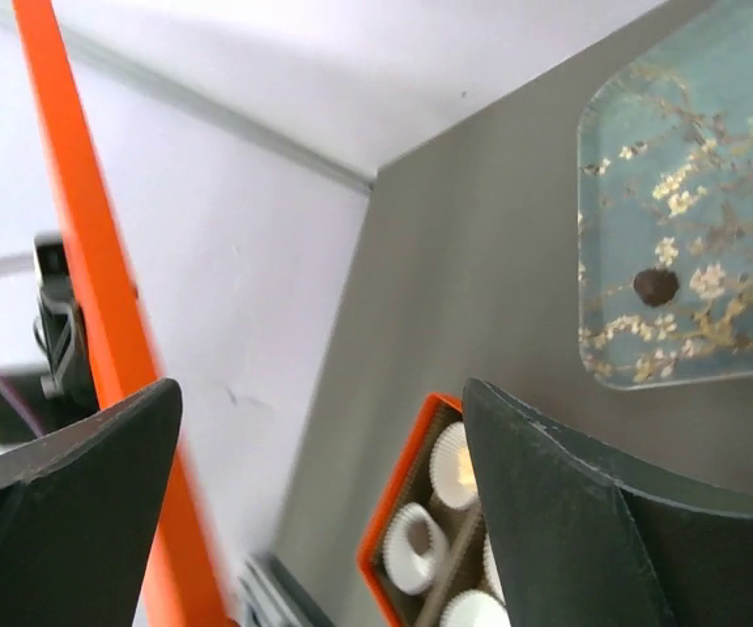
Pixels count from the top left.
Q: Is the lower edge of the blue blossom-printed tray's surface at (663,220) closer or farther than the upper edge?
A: Closer
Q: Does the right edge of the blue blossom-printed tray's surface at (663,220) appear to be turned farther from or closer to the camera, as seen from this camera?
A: Closer
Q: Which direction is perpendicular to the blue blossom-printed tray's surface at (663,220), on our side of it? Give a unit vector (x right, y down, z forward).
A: x=-0.83, y=-0.32, z=-0.45
